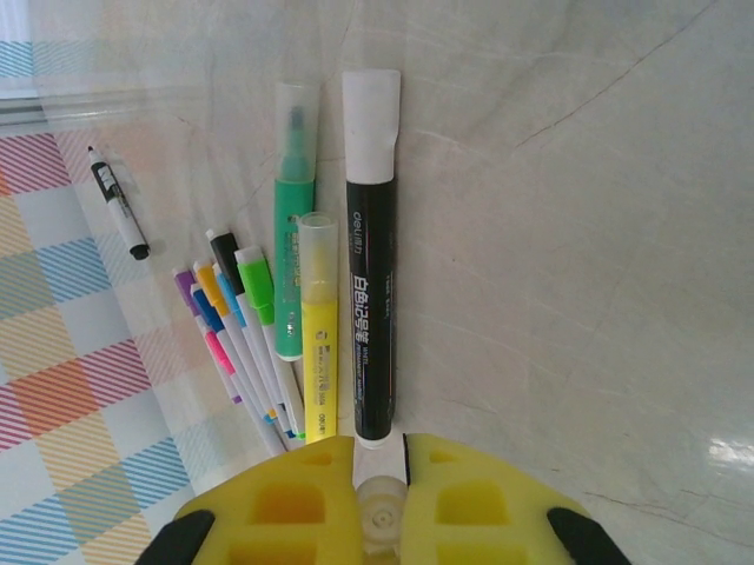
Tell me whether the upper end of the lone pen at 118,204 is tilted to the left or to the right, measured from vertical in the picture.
left
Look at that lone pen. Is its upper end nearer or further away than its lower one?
further away
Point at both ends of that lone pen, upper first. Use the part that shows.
90,146 and 144,259
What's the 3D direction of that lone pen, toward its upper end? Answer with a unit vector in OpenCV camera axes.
(-0.49, -0.86, 0.15)
